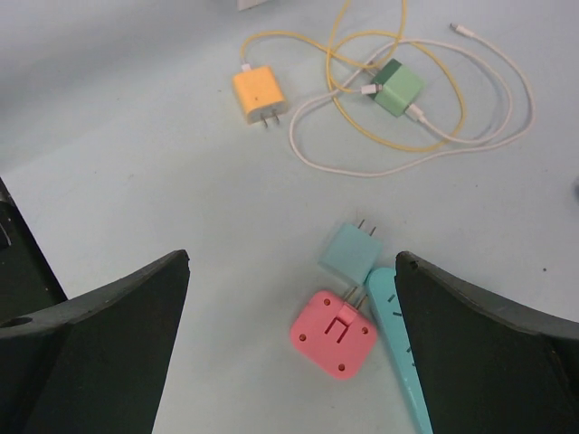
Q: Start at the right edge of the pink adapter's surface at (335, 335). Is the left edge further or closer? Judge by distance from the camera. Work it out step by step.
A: Normal (right, down, forward): [0.10, -0.28, -0.95]
Result: Closer
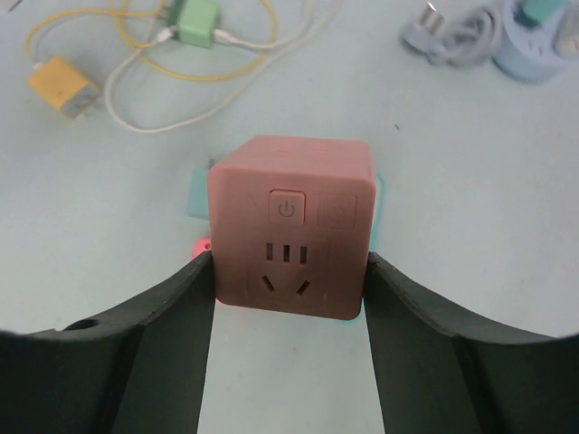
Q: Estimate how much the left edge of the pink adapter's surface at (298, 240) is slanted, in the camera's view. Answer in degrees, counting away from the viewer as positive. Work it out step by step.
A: Normal (right, down, forward): [-0.11, 0.34, -0.93]
Result: 5
